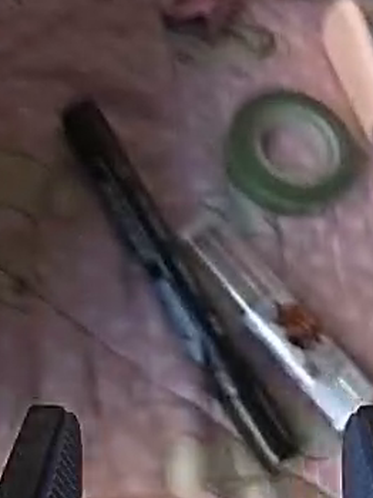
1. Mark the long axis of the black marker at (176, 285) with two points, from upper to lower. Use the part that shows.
(72, 103) and (283, 465)
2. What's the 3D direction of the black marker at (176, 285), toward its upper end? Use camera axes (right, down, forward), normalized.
[-0.49, -0.83, 0.27]
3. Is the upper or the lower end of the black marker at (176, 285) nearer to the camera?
lower
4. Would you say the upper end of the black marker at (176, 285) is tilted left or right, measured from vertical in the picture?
left
